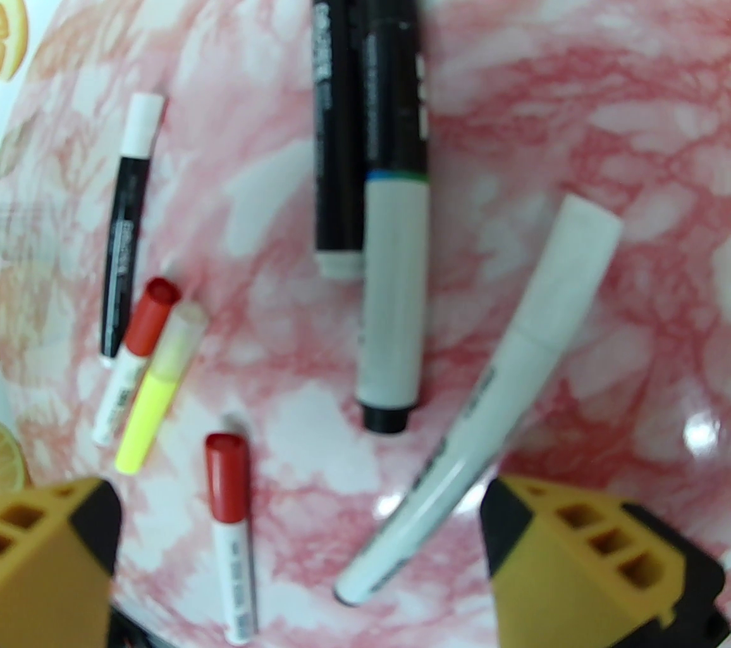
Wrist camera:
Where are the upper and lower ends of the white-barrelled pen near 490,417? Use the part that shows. 595,204 and 341,602
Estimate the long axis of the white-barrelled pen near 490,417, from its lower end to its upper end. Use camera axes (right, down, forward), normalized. [0.39, -0.86, -0.33]
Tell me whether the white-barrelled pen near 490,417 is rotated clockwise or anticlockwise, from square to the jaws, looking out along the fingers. Clockwise.
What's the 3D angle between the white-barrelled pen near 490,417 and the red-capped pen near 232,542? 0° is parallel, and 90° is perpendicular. 21 deg.
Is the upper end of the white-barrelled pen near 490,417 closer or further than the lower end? Closer.
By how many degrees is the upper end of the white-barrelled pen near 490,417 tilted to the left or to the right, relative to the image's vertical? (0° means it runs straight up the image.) Right by 32 deg.
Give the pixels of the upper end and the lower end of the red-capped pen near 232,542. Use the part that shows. 226,433 and 242,645
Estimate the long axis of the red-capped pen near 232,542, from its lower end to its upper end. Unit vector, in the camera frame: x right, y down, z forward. [0.06, -0.98, -0.20]
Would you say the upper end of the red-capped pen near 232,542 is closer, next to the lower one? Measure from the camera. Yes.
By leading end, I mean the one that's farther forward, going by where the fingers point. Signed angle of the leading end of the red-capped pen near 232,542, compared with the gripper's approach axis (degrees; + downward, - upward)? -72
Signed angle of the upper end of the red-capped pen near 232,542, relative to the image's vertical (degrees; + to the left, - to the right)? 4
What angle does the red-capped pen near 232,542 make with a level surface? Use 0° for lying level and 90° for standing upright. 0 deg.
